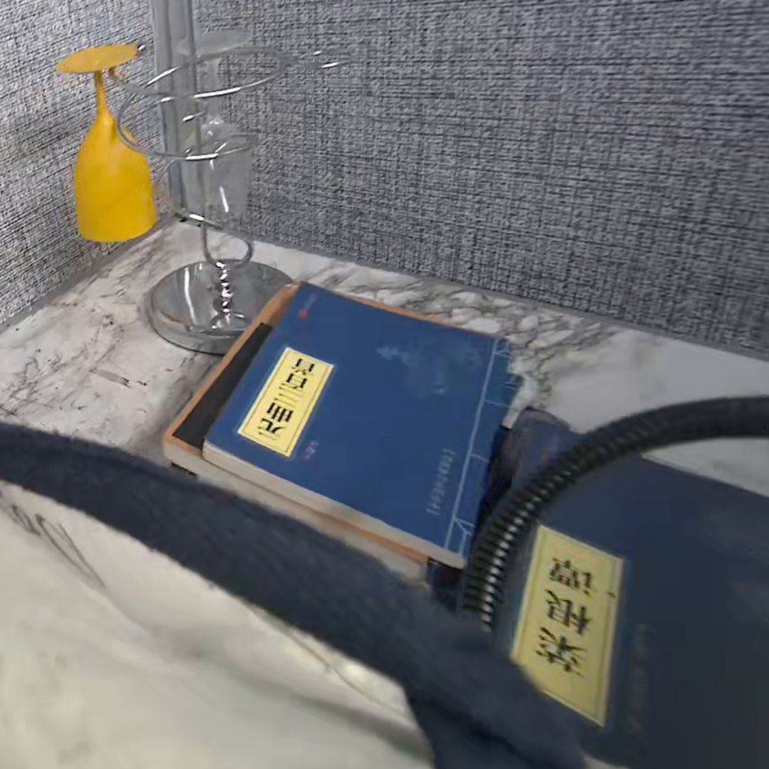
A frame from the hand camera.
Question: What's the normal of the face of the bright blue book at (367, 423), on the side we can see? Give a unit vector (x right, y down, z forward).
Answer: (0.24, -0.73, -0.64)

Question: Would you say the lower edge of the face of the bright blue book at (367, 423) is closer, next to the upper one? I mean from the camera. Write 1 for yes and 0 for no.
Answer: 1

